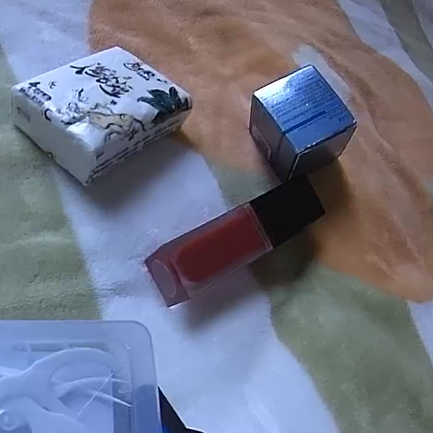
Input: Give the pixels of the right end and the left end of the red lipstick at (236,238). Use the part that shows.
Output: (315,192) and (155,284)
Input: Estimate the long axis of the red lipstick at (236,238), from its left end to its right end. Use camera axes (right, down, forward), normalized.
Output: (0.77, -0.40, 0.51)
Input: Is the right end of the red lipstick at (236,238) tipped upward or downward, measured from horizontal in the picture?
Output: Up.
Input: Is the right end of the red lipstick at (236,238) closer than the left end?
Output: No.
